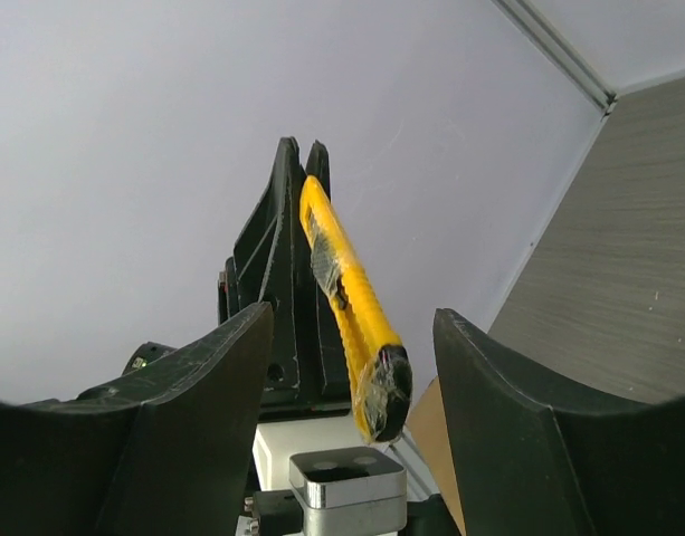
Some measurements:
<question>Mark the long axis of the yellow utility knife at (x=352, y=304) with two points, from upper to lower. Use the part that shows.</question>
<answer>(x=303, y=177) and (x=403, y=437)</answer>
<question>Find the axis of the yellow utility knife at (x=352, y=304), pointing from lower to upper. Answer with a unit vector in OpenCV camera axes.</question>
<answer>x=-0.28, y=-0.71, z=0.64</answer>
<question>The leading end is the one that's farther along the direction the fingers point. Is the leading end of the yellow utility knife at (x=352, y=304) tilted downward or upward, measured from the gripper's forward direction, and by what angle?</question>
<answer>Down by 2°.</answer>
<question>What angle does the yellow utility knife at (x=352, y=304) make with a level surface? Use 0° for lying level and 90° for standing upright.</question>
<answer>24°.</answer>
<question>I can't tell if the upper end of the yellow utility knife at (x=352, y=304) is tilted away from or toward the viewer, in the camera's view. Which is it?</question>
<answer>Away.</answer>
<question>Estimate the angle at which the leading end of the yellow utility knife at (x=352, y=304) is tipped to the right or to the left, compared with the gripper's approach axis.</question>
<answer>Left by 18°.</answer>
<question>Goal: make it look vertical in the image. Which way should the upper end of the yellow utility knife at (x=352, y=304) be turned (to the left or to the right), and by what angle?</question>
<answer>Turn it right by 21°.</answer>
